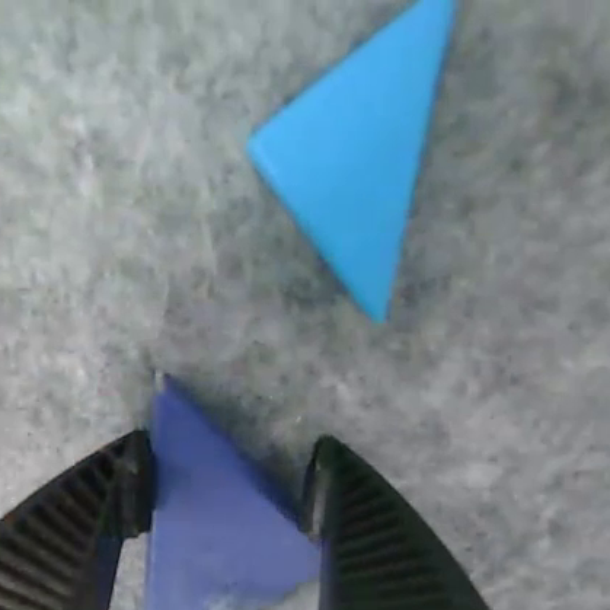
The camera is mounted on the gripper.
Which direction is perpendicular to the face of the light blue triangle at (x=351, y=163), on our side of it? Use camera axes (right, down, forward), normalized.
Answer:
(0.14, 0.26, -0.95)
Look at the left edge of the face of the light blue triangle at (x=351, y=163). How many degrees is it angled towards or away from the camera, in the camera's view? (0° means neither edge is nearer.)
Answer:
Towards the camera by 12°.
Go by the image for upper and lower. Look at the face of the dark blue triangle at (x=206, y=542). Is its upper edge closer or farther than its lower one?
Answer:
Closer.
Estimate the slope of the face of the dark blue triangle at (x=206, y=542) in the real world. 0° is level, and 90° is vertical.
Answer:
1°.
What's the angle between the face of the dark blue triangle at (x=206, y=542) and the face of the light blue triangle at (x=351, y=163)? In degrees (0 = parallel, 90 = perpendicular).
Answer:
4°.
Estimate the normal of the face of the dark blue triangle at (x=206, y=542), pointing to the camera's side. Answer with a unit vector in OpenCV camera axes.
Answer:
(0.12, 0.33, -0.94)
